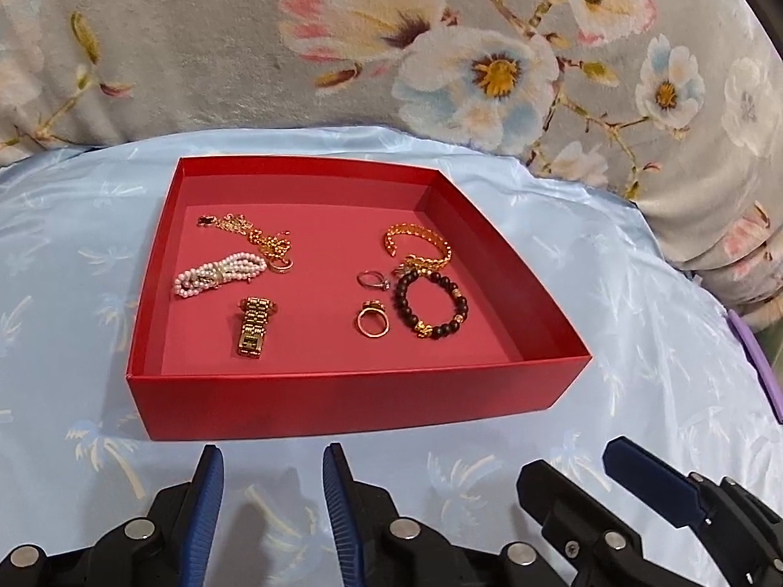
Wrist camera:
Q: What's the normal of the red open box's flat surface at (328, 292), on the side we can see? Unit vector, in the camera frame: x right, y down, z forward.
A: [0.26, -0.75, -0.60]
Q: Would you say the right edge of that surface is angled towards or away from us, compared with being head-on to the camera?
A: Away
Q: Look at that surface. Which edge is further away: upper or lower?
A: Upper
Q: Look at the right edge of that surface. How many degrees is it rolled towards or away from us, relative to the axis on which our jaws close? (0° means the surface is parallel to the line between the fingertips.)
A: Away by 2°
